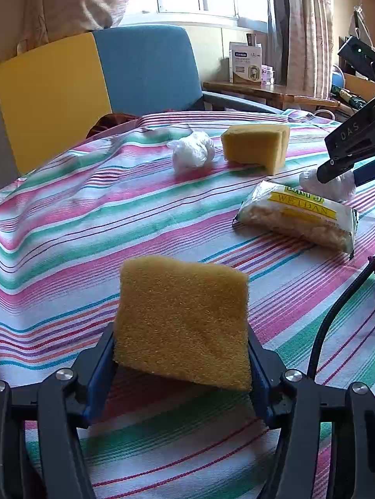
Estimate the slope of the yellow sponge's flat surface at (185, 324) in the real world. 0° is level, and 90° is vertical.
22 deg
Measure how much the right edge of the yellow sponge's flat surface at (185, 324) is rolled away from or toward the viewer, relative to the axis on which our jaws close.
6 deg toward
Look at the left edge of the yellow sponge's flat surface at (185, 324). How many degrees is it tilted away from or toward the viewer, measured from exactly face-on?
3 deg away
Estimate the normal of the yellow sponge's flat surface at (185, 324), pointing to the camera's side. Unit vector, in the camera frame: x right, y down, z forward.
(-0.05, -0.43, -0.90)
